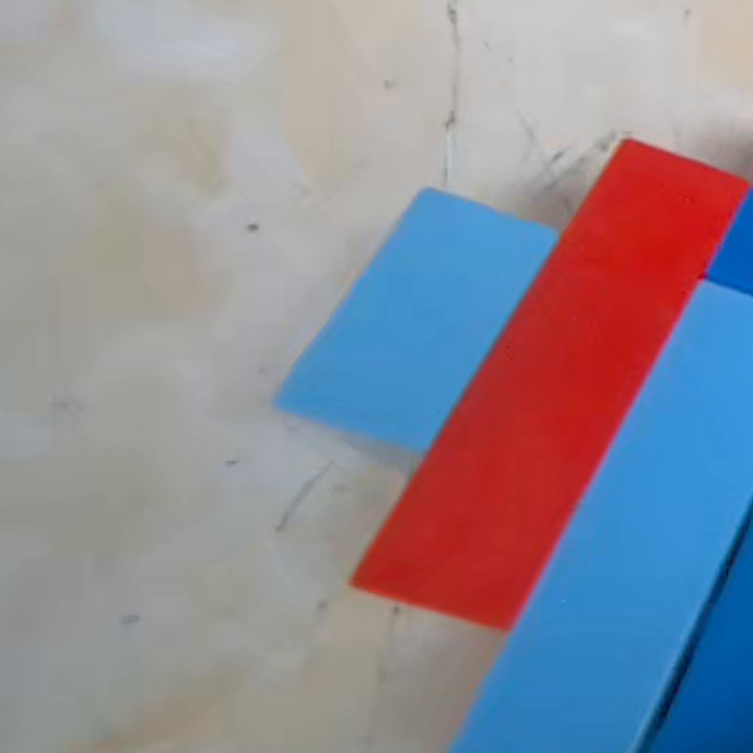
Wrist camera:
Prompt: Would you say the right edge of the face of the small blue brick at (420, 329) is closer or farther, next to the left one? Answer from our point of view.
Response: Closer.

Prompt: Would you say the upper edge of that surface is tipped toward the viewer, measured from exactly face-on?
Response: No.

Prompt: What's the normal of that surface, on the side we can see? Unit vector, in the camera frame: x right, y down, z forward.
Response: [-0.42, -0.35, -0.84]

